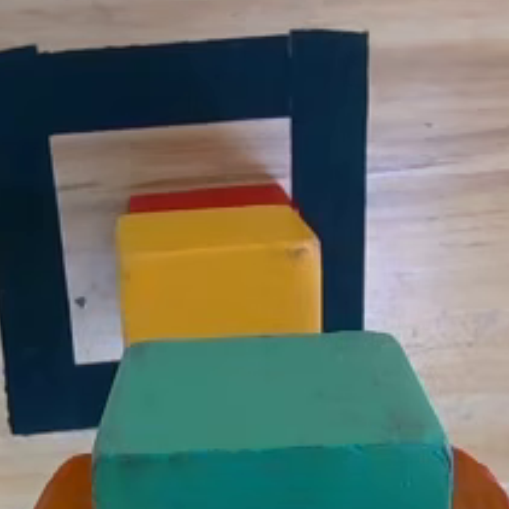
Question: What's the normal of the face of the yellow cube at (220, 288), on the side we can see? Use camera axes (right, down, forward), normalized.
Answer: (0.11, 0.21, -0.97)

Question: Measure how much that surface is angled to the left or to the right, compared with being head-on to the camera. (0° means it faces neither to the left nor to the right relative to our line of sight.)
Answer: Right by 5 degrees

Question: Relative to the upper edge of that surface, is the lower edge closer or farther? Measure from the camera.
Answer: Farther

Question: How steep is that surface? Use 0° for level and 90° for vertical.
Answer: 1 degree

